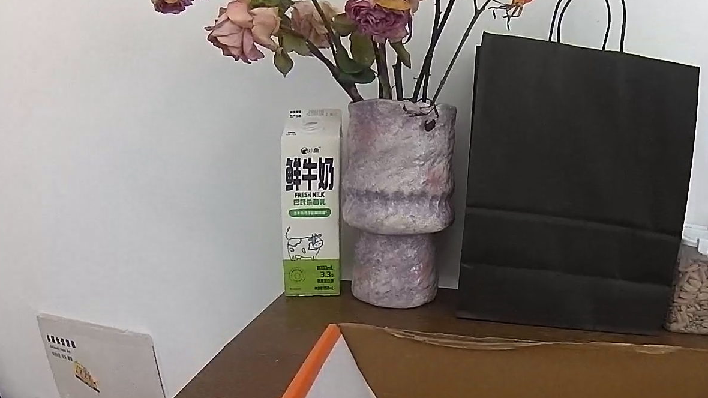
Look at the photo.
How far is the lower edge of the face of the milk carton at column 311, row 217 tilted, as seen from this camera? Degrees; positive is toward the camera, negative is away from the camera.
-10
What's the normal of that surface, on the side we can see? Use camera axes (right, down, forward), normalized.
(-0.02, 0.13, -0.99)
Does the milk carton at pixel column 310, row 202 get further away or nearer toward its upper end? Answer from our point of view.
Nearer.
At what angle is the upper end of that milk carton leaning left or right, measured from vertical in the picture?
0 degrees.
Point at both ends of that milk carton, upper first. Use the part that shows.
column 312, row 109 and column 313, row 295
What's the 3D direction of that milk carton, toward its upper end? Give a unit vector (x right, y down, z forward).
(0.00, -0.99, -0.13)
